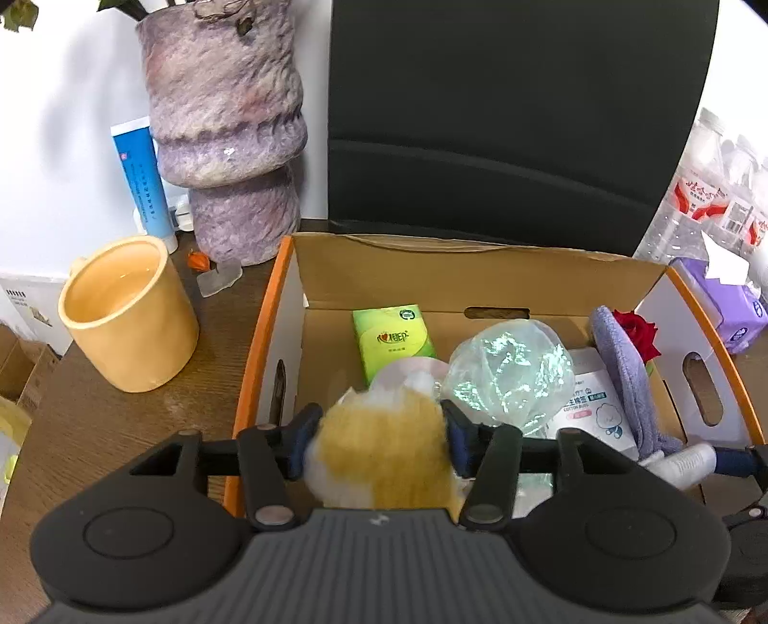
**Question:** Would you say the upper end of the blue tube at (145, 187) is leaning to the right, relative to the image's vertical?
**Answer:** No.

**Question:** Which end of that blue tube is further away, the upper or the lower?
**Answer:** Lower.

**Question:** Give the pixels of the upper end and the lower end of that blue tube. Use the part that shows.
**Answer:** (126, 120) and (170, 253)

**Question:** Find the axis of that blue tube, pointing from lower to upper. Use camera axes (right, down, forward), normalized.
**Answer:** (0.01, -0.71, -0.71)

